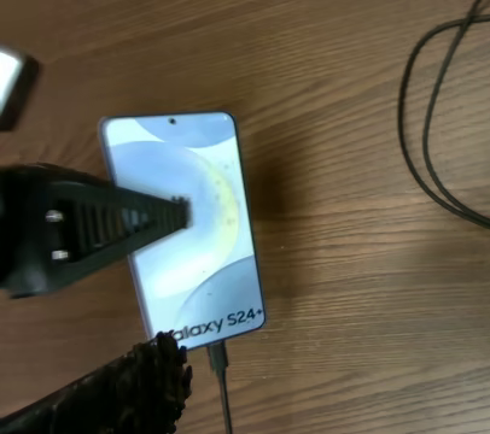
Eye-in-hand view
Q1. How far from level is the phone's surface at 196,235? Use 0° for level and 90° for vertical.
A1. 32 degrees

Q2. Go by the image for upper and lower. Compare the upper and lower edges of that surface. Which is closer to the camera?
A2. the upper edge

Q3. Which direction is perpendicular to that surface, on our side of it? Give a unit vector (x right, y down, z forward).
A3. [0.03, 0.14, -0.99]

